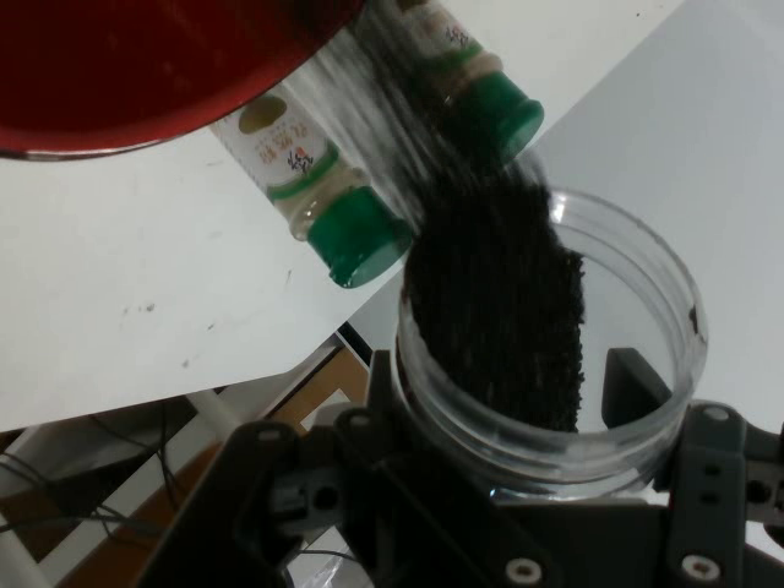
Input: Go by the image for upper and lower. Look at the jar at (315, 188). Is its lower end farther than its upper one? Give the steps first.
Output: Ends: lower (385, 270); upper (242, 101)
Axis, upper to lower (right, down, forward): [0.63, 0.75, -0.19]
Result: nope
